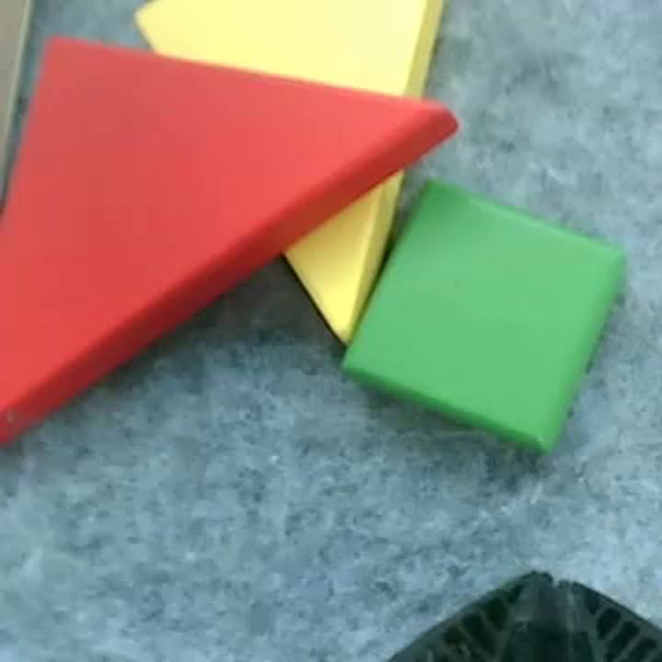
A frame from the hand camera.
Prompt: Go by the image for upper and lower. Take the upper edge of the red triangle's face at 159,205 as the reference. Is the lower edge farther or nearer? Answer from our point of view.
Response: Nearer.

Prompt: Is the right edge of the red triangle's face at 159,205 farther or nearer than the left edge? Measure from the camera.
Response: Nearer.

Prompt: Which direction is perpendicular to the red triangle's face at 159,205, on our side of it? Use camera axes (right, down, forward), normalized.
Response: x=-0.39, y=-0.22, z=-0.89

